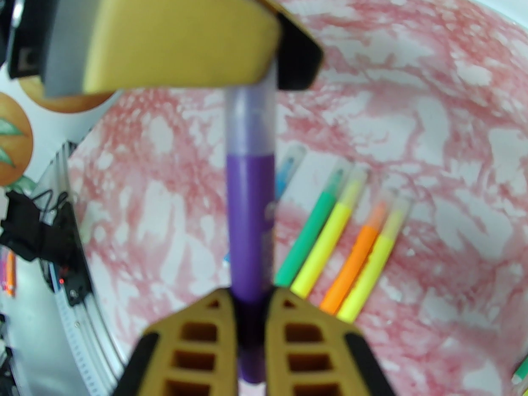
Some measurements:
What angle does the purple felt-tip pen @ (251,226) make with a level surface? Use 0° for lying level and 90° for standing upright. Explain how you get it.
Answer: Ends: upper (251,63); lower (251,383)
Axis, lower to upper (right, down, forward): x=0.01, y=-0.97, z=-0.24
Up: x=-0.39, y=-0.35, z=-0.85
Result: 33 degrees
